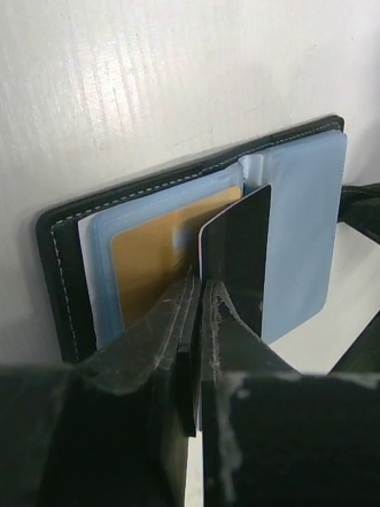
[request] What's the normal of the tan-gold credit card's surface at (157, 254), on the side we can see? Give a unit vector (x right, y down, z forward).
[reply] [0.69, 0.31, -0.66]
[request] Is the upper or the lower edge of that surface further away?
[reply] lower
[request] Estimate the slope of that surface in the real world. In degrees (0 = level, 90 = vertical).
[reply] 3°
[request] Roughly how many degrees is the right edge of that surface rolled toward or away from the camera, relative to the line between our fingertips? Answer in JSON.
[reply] {"direction": "away", "degrees": 47}
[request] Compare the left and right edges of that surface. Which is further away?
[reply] right
